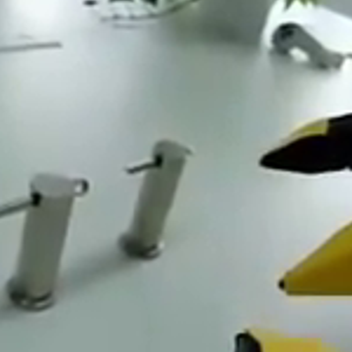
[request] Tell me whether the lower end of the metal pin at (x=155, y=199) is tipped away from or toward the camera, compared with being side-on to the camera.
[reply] Away from the camera.
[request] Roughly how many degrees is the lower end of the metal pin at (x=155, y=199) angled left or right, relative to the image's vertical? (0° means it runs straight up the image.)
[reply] 17 degrees left.
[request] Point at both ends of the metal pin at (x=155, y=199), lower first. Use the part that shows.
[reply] (x=136, y=257) and (x=172, y=141)
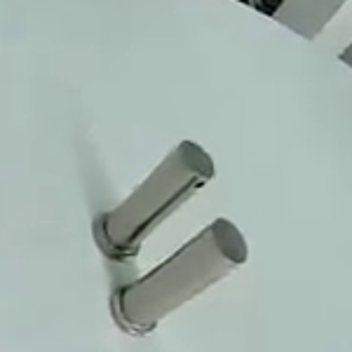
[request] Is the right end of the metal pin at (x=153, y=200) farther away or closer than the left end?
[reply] Closer.
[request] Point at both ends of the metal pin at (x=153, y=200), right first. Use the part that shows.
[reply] (x=204, y=150) and (x=102, y=249)
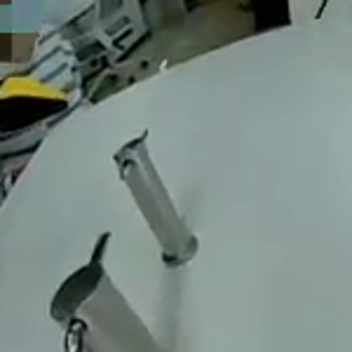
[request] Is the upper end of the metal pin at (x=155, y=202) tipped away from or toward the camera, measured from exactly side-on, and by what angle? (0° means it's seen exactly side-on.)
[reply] 29 degrees toward the camera.
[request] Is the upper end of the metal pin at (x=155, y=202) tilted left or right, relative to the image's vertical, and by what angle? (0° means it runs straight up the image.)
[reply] 28 degrees left.
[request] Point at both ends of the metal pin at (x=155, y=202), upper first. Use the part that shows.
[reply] (x=125, y=144) and (x=187, y=261)
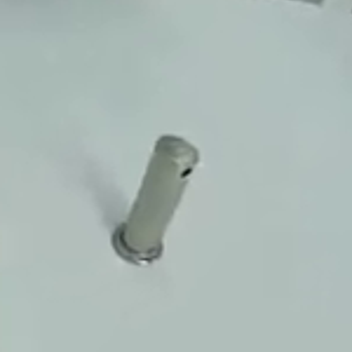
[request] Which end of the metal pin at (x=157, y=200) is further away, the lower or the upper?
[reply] The lower end.
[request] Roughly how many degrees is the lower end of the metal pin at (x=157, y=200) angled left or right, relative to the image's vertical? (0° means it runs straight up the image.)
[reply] 23 degrees left.
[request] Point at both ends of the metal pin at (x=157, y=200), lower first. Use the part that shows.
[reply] (x=130, y=261) and (x=182, y=138)
